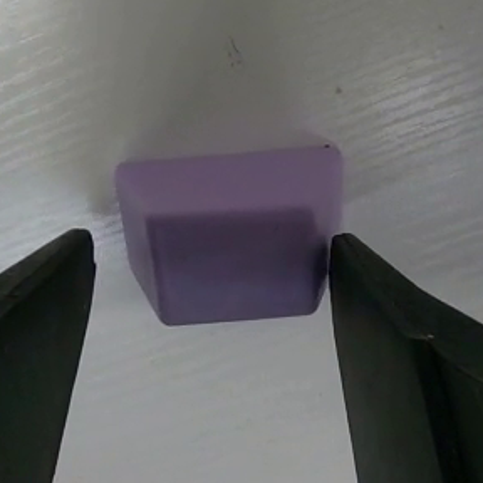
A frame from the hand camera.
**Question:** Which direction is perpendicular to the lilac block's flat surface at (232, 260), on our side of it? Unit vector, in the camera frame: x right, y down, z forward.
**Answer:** [0.02, 0.43, -0.90]

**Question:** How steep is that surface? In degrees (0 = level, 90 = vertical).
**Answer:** 9 degrees

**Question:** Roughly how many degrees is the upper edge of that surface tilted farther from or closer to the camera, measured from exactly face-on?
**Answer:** Closer to the camera by 27 degrees

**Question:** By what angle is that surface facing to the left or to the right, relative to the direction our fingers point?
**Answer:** To the right by 2 degrees

